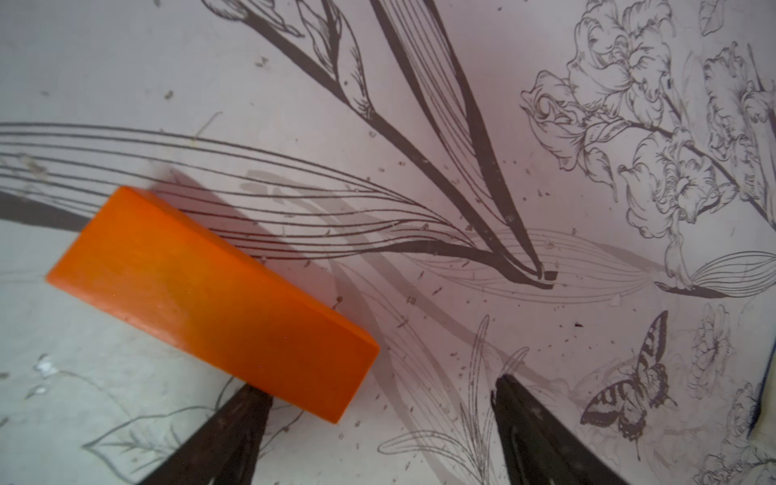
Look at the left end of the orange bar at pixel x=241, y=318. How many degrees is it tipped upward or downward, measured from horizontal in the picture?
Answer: 28° upward
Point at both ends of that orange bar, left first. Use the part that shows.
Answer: x=75, y=230 and x=365, y=383
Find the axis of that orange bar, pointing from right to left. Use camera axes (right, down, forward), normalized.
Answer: x=-0.78, y=-0.54, z=-0.32
